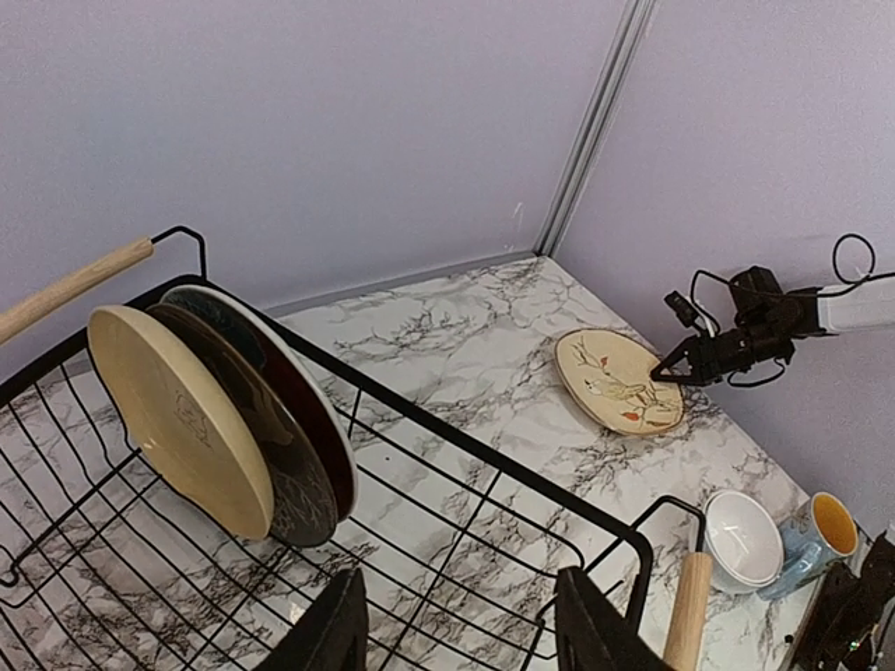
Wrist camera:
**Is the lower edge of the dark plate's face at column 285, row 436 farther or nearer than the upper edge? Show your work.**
Normal (right, down, forward): x=-0.44, y=0.46, z=-0.77
Result: Farther

